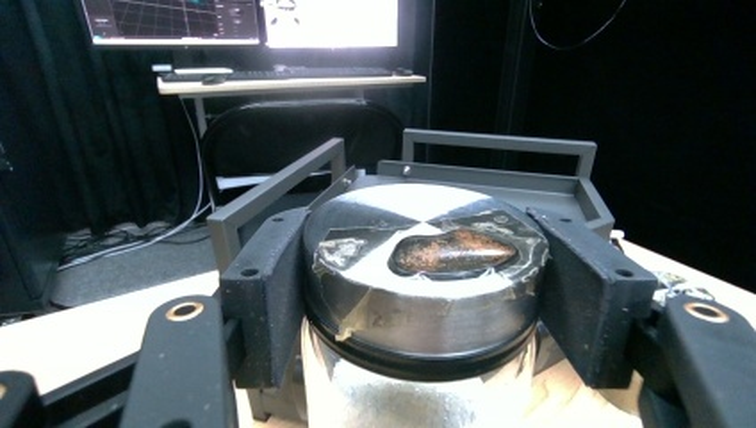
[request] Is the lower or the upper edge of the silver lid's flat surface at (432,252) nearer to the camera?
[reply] Lower
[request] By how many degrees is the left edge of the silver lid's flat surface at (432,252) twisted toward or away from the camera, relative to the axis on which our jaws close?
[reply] 1 degree toward
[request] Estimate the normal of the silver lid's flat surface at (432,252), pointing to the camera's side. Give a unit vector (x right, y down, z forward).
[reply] [0.02, -0.87, -0.50]
